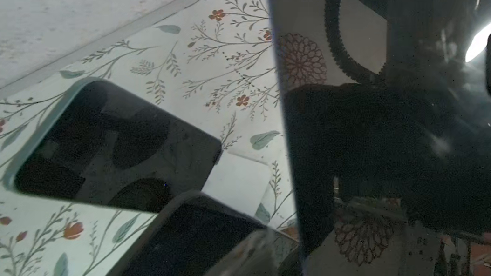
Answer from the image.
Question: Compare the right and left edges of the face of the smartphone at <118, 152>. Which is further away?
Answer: Right.

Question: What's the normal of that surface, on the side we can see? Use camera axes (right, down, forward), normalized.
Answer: (0.78, 0.25, -0.57)

